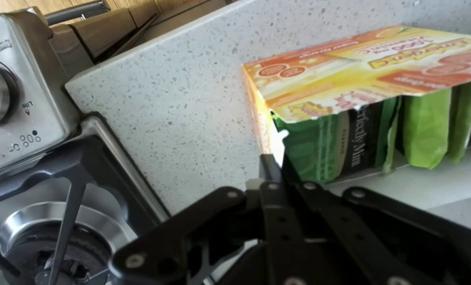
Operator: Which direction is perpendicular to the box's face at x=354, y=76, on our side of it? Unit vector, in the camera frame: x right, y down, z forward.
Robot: [-0.21, -0.86, -0.46]
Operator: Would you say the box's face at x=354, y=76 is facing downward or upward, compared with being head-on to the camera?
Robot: upward
